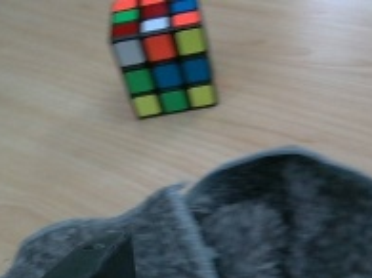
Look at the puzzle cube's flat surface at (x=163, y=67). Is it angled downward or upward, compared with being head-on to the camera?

Down

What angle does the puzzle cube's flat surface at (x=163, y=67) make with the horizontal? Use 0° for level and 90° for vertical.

81 degrees

